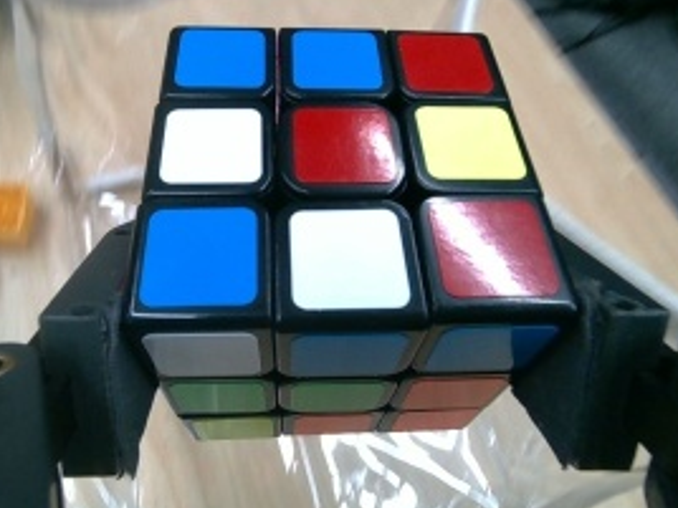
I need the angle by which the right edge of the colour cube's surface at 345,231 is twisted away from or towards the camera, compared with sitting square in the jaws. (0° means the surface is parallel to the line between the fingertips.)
0°
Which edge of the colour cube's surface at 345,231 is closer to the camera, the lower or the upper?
the lower edge
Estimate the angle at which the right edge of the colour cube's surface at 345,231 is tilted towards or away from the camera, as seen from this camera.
away from the camera by 8°
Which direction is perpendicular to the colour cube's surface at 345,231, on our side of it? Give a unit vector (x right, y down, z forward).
[0.11, -0.46, -0.88]
